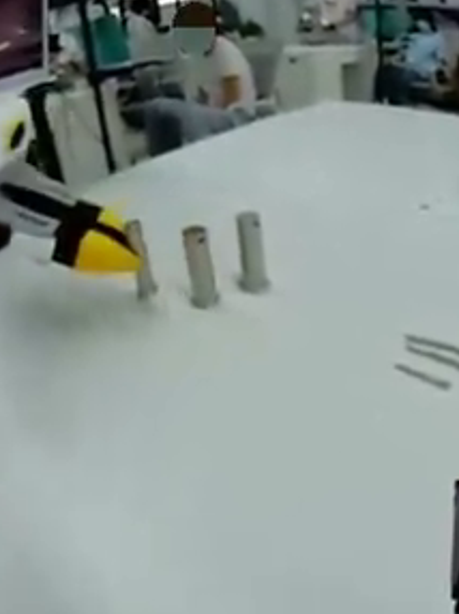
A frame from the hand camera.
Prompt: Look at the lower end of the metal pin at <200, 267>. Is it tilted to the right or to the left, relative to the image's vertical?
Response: to the right

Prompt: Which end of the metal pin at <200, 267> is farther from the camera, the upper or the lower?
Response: the lower end

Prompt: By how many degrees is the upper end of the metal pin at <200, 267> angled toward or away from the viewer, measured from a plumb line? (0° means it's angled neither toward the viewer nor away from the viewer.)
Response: 0 degrees

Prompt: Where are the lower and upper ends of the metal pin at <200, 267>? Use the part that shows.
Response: <207, 308> and <193, 225>

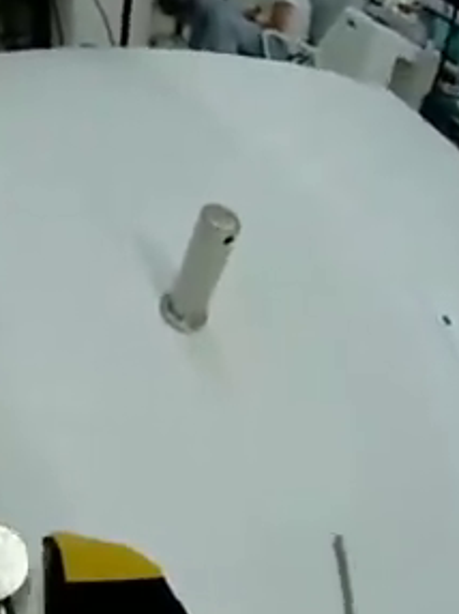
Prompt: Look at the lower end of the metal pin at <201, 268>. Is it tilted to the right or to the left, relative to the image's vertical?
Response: to the left

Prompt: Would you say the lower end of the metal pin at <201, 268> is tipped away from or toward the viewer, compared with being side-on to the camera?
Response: away from the viewer

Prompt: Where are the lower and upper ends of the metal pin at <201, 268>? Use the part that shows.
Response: <176, 328> and <224, 206>

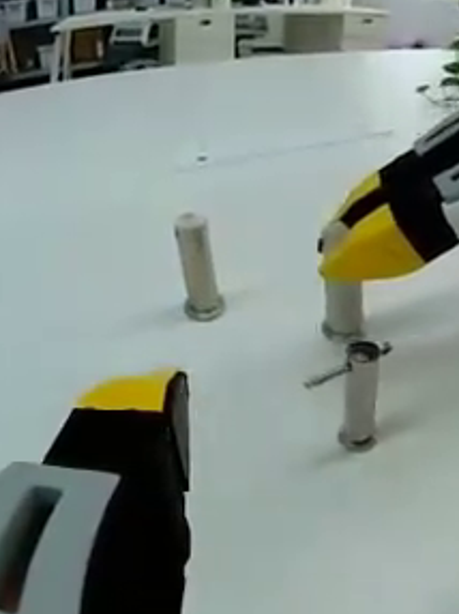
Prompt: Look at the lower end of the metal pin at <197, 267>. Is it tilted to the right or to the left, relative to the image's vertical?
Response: to the right

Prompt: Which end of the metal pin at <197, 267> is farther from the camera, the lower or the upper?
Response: the lower end

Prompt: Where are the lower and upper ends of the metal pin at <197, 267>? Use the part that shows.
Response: <207, 320> and <189, 213>

